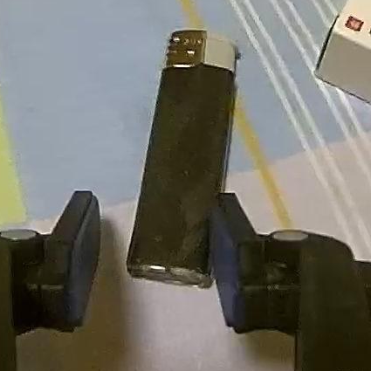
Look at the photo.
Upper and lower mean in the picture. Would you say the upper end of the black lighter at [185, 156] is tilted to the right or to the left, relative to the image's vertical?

Right.

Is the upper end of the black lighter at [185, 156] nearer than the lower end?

No.

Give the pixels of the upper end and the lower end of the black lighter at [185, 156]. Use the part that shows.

[207, 30] and [162, 281]

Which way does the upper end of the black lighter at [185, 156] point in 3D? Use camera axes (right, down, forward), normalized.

x=0.15, y=-0.87, z=0.47

